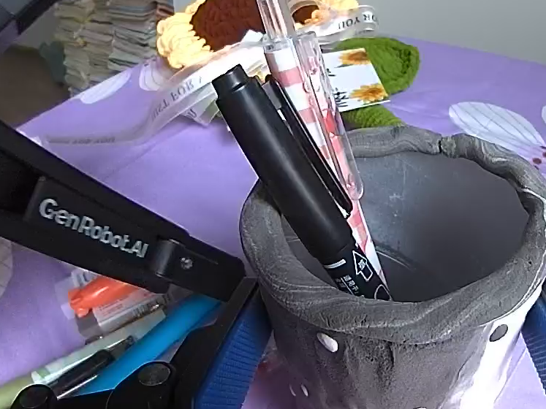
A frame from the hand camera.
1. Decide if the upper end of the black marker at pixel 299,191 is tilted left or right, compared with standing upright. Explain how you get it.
Ends: upper 227,71; lower 377,308
Axis, lower to upper (right, down, forward): (-0.53, -0.80, -0.29)
Up: (-0.13, -0.78, -0.61)
Result: left
